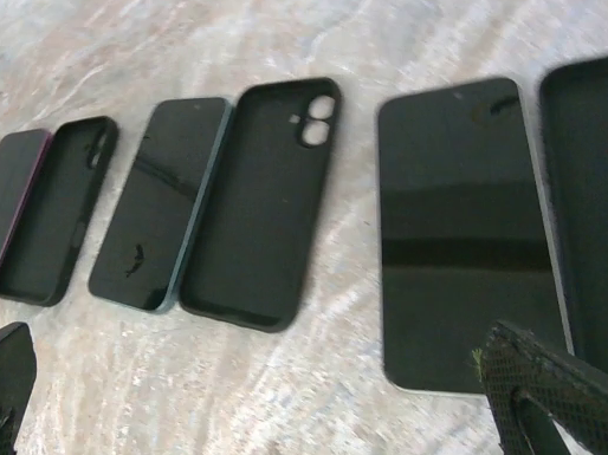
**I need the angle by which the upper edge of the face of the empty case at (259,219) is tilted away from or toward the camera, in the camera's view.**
23° away from the camera

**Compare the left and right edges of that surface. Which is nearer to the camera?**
the right edge

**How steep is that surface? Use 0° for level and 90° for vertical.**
1°

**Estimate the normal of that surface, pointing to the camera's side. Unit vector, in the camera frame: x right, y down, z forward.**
x=-0.35, y=-0.34, z=-0.87

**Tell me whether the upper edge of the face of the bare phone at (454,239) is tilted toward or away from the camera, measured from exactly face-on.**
away from the camera

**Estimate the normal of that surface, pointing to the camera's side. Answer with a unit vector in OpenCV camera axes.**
x=-0.38, y=-0.34, z=-0.86

